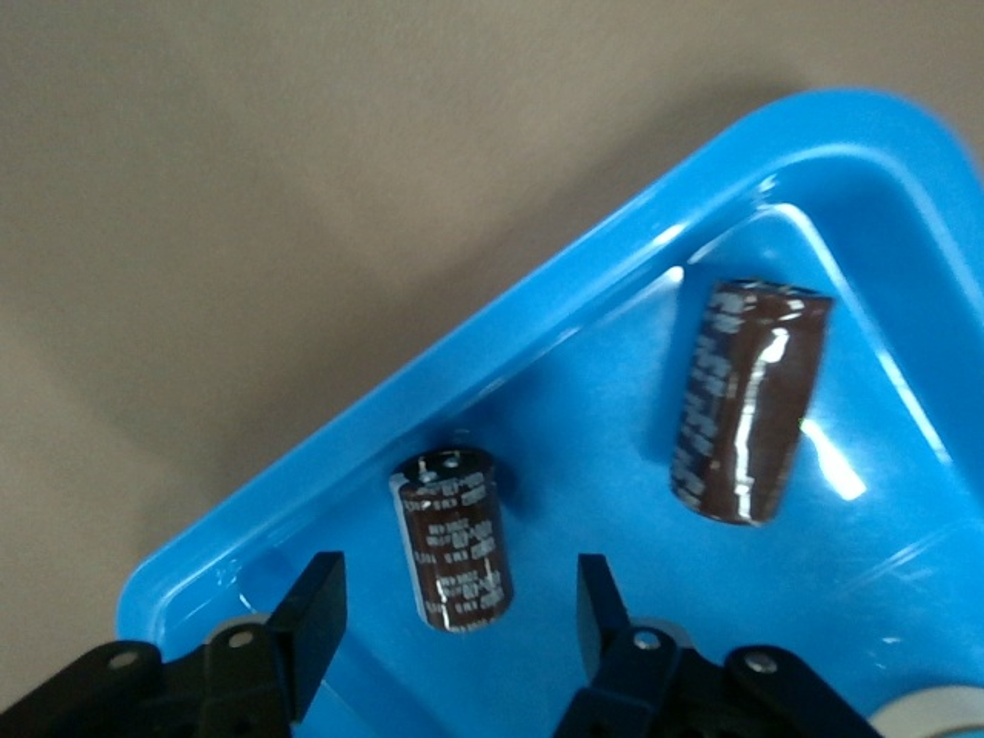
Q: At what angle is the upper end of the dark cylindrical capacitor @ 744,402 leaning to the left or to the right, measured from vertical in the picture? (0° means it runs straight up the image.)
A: Right by 12 deg
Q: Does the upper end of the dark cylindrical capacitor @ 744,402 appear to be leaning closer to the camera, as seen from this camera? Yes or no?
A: Yes
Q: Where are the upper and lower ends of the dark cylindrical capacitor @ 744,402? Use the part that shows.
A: 770,283 and 718,519
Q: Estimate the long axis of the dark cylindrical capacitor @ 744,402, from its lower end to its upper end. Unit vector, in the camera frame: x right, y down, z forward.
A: x=0.08, y=-0.95, z=-0.29
